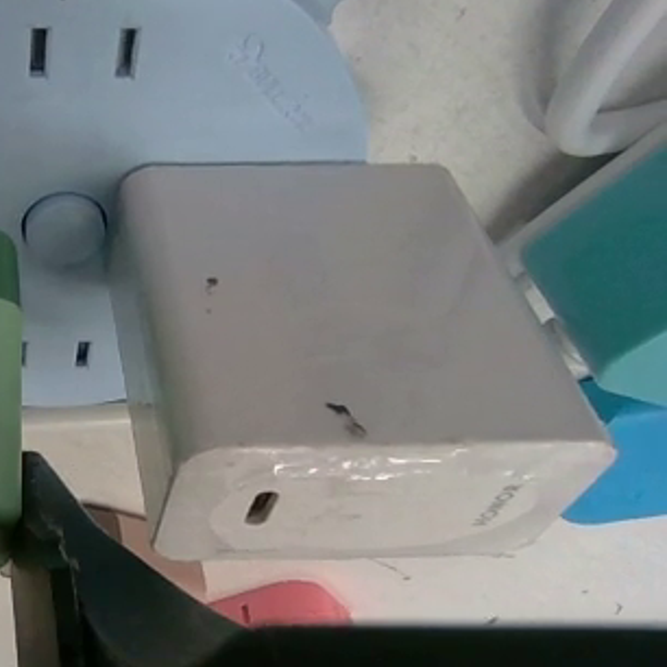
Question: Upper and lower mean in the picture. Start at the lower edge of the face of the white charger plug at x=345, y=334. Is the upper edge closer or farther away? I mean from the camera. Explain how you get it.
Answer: Normal (right, down, forward): (0.28, -0.66, -0.70)
Result: farther away

